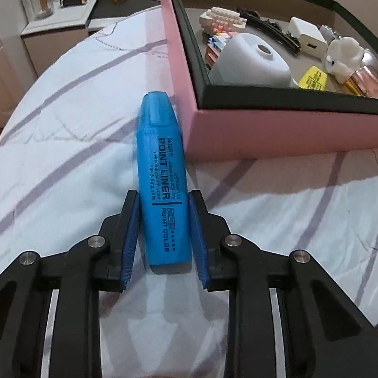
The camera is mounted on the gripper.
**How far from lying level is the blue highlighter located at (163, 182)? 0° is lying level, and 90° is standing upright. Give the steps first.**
Ends: upper (156, 91); lower (169, 272)
Axis, lower to upper (right, down, forward): (-0.10, -0.98, 0.18)
Up: (0.14, -0.38, -0.92)
Result: 11 deg.

